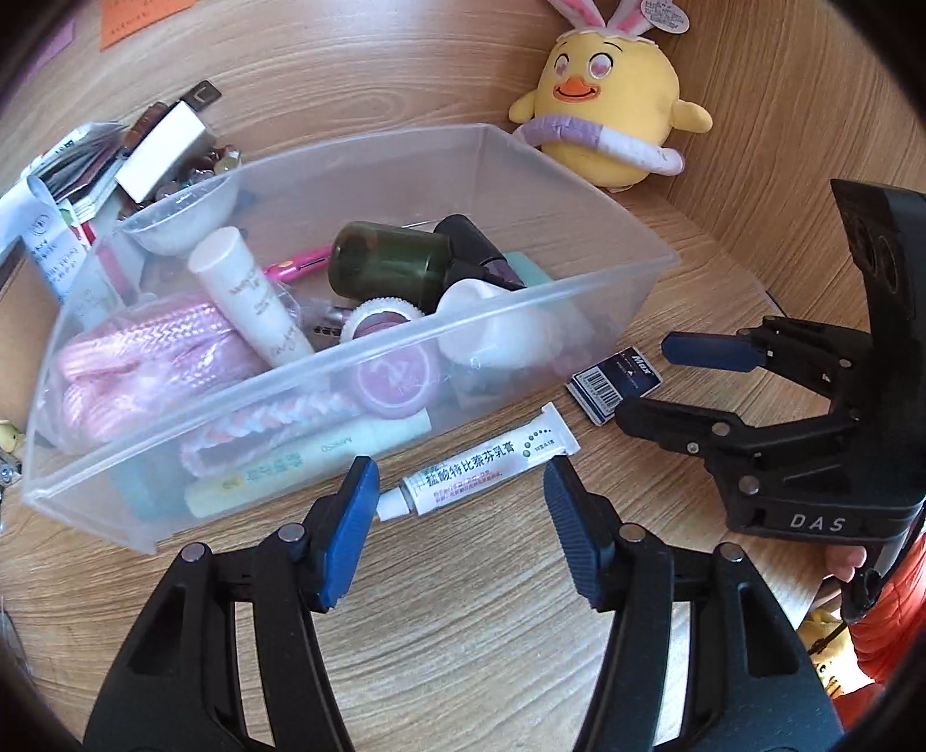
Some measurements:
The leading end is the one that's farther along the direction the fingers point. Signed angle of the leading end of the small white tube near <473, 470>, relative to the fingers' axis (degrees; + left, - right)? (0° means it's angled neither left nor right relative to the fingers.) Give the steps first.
Ends: right <569, 424>; left <375, 511>
Axis, left to right (right, down, forward): x=0.88, y=-0.31, z=0.36
Fingers: x=-0.01, y=-0.27, z=0.96
Result: -64
